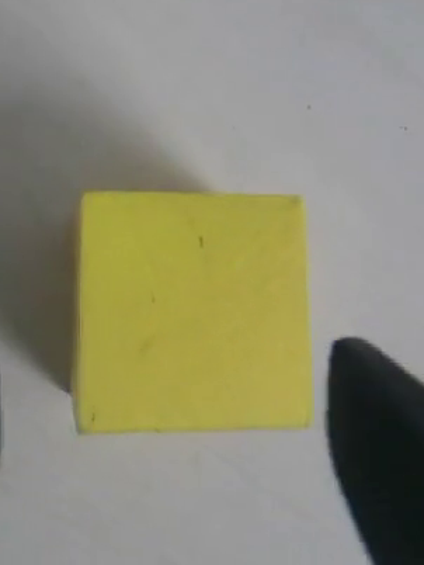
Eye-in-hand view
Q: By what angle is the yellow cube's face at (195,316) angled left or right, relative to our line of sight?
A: 12 degrees right
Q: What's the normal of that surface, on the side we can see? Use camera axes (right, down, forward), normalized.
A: x=0.23, y=-0.04, z=-0.97
